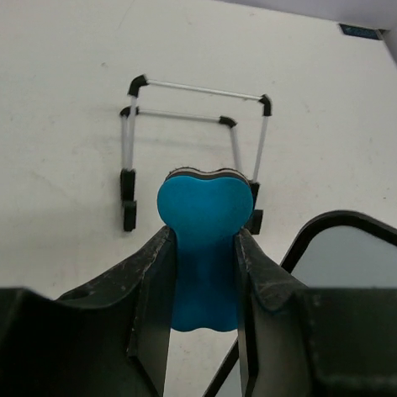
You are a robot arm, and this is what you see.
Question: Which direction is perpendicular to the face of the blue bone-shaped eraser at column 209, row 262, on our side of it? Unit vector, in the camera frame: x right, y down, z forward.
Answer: [-0.05, 0.22, -0.97]

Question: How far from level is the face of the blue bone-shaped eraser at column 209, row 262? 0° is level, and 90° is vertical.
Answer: 41 degrees

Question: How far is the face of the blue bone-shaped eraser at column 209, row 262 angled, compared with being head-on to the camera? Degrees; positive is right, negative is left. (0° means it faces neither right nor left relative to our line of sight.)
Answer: -1

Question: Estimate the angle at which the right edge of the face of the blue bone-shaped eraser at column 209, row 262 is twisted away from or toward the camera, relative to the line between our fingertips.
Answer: Away by 1 degree

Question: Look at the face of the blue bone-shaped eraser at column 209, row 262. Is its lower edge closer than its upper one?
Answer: No

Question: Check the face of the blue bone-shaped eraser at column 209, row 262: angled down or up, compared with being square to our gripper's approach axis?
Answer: Up

